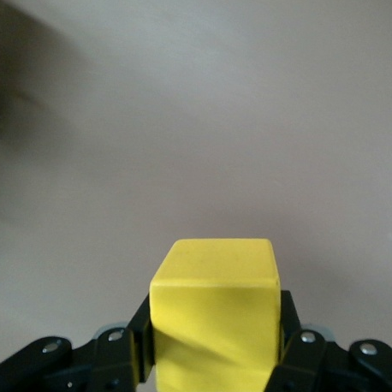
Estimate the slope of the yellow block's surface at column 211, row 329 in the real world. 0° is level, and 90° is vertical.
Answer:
3 degrees
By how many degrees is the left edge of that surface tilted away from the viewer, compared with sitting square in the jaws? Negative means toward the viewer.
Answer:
3
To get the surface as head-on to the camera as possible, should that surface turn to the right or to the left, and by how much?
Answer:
Turn it right by 9 degrees
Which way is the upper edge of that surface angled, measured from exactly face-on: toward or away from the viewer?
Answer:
Toward
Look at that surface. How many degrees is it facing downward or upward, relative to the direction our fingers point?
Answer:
Up by 1 degree
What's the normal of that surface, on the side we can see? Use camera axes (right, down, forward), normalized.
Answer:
(-0.19, 0.13, -0.97)
